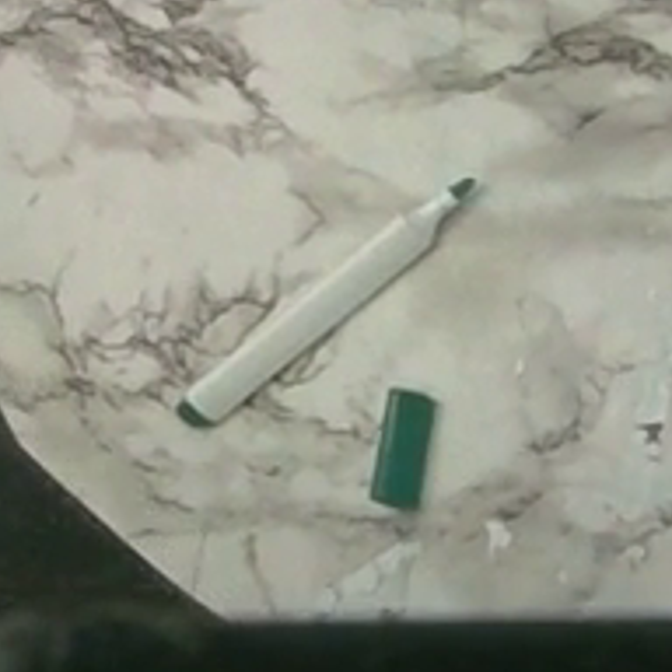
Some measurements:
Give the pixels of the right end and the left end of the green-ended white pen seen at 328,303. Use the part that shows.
476,182 and 184,419

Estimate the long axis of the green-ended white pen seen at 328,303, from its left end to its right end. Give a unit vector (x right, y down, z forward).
x=0.72, y=-0.59, z=-0.36

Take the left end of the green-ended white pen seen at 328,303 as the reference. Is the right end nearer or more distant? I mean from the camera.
nearer

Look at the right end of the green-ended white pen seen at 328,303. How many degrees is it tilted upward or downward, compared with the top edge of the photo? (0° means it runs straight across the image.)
up by 39°

